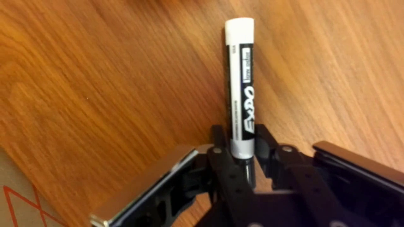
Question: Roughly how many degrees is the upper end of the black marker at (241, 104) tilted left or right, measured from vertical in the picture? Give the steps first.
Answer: Ends: upper (238, 17); lower (244, 189)
Result: Left by 2 degrees.

